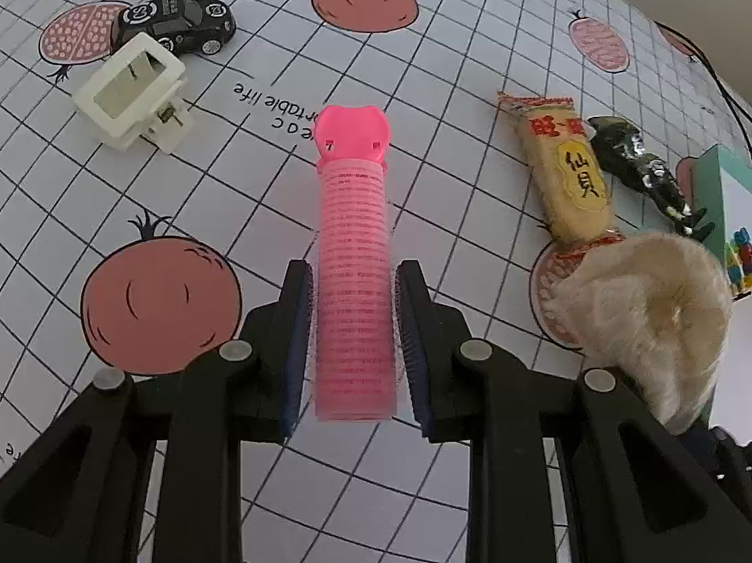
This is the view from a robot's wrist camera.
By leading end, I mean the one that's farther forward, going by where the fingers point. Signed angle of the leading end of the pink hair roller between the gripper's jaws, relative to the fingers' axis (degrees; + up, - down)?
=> 45
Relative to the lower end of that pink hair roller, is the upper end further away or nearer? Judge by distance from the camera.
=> further away
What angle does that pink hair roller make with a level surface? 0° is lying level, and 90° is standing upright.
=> 1 degree
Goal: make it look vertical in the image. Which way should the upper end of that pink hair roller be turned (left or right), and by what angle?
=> 0 degrees
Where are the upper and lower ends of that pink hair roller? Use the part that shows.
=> <353, 106> and <352, 421>
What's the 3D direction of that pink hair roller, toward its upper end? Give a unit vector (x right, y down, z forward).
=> x=-0.02, y=-0.97, z=0.25
